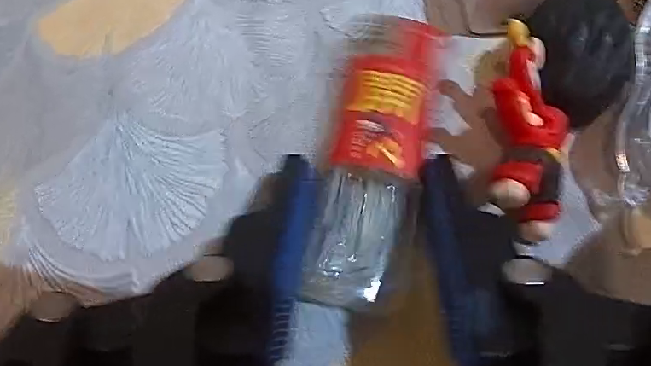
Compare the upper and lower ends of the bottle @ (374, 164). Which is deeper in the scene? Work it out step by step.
Ends: upper (401, 18); lower (345, 308)
Axis, lower to upper (right, down, forward): (0.21, -0.94, 0.26)
Result: the upper end

